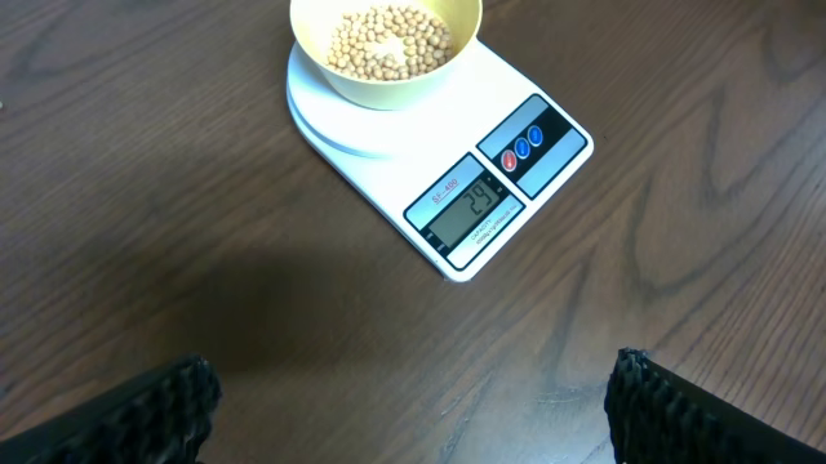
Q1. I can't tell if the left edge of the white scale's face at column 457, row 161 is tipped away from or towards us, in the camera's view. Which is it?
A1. towards

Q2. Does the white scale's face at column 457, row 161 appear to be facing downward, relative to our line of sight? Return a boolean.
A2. false

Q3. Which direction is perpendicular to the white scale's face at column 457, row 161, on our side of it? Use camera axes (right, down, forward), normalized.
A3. [0.10, -0.26, -0.96]

